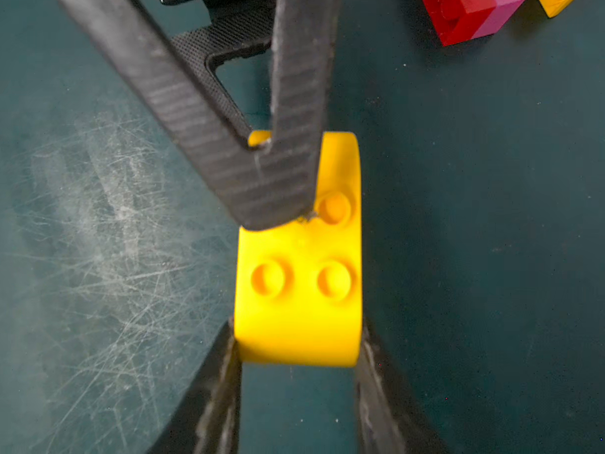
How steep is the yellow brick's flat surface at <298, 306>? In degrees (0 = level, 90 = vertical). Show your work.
Normal (right, down, forward): [0.03, -0.04, -1.00]
Up: [0.07, -0.11, -0.99]
Result: 5 deg
